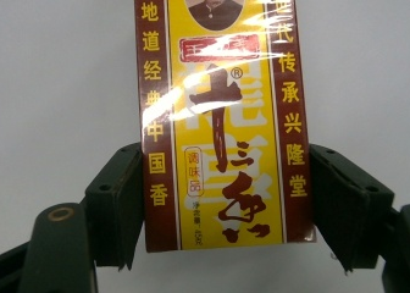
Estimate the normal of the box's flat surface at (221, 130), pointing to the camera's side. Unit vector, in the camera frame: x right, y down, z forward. (0.00, -0.04, -1.00)
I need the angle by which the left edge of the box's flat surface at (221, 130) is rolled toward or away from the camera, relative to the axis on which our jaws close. 2° away
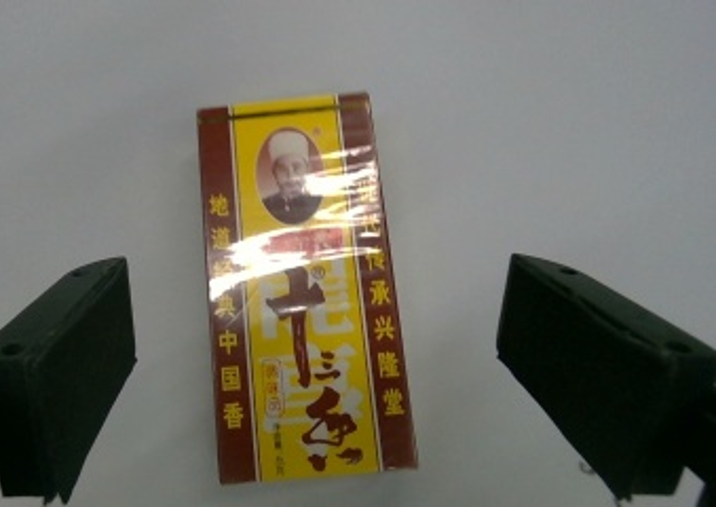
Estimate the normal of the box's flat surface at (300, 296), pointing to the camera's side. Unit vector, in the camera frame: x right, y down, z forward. (0.16, -0.18, -0.97)
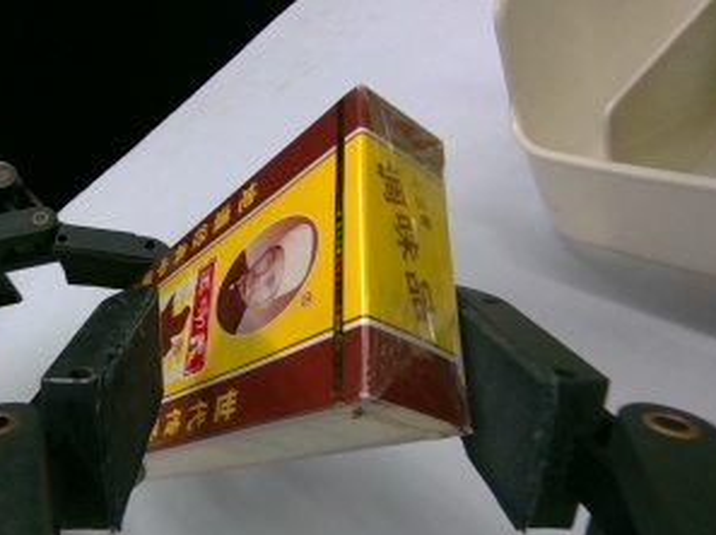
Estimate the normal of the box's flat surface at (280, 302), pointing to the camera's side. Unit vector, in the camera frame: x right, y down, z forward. (-0.67, -0.34, -0.67)
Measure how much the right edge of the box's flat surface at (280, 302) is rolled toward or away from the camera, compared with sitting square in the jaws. 52° toward
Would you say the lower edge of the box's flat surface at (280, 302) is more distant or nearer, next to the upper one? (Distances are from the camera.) nearer
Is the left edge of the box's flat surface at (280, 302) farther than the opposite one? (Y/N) Y
